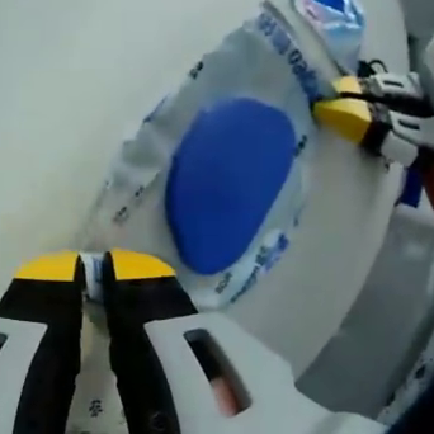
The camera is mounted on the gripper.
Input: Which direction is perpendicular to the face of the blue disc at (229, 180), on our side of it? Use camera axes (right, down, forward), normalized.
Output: (0.58, 0.21, -0.79)
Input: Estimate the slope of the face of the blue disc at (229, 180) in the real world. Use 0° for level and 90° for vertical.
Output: 2 deg
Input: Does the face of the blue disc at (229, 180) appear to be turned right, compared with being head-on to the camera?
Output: yes
